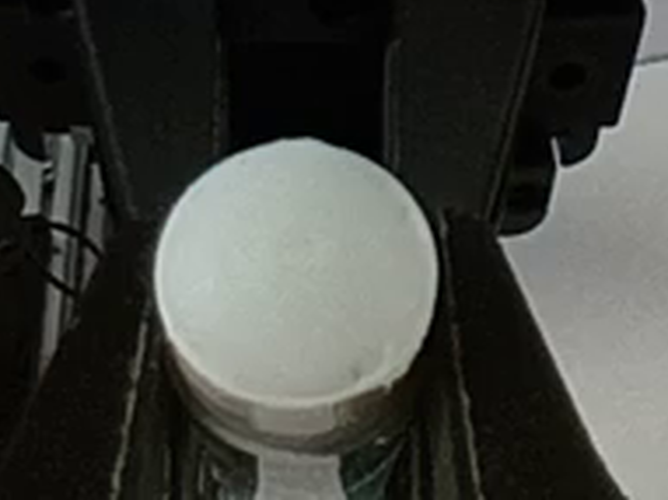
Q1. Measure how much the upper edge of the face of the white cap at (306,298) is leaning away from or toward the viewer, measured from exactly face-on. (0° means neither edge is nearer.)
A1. 8 degrees away.

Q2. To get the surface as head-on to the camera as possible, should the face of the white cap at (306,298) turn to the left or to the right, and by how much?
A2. Turn it 1 degree right.

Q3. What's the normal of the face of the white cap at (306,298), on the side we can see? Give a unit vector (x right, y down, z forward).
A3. x=0.00, y=-0.17, z=-0.99

